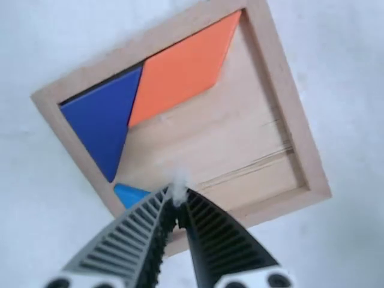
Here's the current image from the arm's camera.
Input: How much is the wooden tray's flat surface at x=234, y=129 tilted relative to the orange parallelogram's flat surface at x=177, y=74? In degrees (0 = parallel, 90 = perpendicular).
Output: 3°.
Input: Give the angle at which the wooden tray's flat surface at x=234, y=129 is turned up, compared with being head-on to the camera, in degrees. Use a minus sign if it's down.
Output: -23
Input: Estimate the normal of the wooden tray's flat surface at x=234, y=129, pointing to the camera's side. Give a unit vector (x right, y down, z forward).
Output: x=0.00, y=0.43, z=-0.90
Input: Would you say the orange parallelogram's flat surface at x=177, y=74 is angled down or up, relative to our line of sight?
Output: Down.
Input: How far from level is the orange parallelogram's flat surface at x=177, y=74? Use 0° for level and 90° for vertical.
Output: 2°.
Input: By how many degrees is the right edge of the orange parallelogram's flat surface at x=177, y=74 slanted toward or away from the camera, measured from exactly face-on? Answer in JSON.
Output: {"direction": "none", "degrees": 0}
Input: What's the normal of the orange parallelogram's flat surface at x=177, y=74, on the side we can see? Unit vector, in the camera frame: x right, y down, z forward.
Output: x=0.04, y=0.43, z=-0.90
